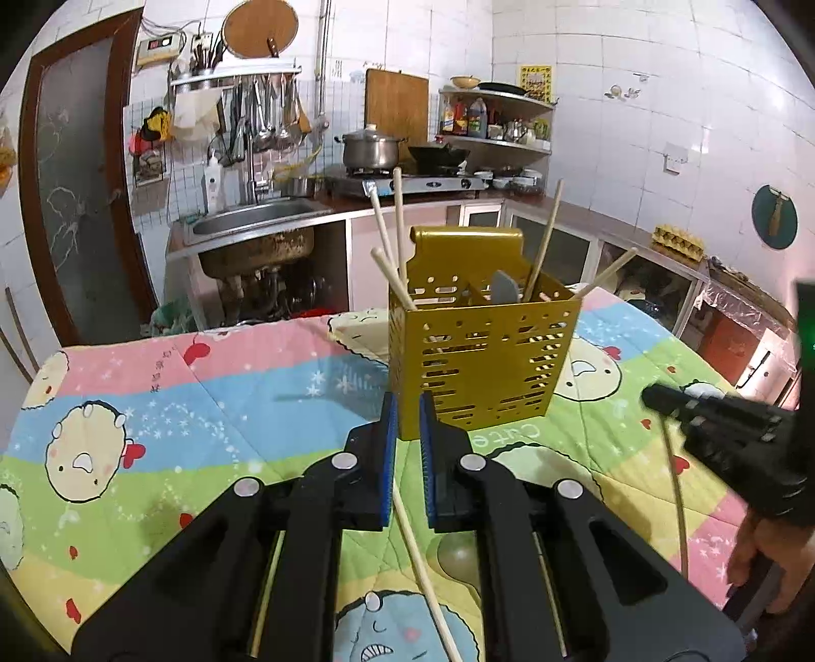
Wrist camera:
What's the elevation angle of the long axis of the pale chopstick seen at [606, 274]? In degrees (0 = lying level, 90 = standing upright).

57°

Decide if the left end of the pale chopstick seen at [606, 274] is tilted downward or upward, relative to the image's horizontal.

downward

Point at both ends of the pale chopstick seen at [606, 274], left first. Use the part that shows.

[575, 299] and [636, 249]

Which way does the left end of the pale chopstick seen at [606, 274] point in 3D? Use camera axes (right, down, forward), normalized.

(-0.54, 0.53, 0.66)

